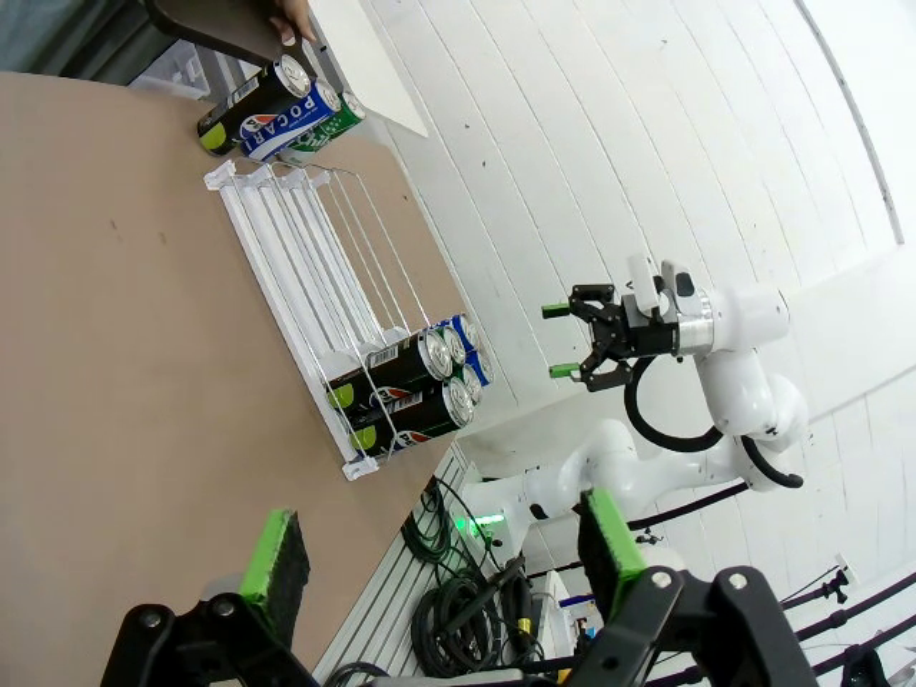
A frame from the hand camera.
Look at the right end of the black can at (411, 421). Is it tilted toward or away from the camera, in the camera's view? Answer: toward the camera
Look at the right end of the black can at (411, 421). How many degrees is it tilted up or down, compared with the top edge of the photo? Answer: up by 21 degrees
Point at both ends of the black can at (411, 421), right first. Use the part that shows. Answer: (470, 398) and (351, 444)
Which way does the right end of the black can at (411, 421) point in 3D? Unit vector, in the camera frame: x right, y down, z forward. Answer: (0.88, -0.38, -0.30)
